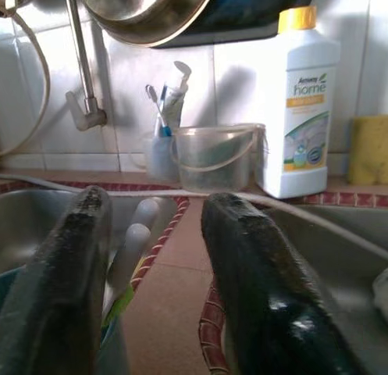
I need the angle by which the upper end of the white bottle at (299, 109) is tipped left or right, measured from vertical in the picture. 6° right
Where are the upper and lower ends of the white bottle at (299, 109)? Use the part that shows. (309, 5) and (290, 199)
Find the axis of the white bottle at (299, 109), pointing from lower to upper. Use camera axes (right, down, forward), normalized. [0.00, -0.94, -0.34]
